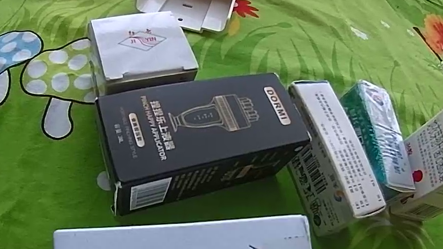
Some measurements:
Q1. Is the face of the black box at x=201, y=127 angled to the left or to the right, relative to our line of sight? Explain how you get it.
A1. Normal (right, down, forward): [0.28, -0.51, -0.81]
Result: Right.

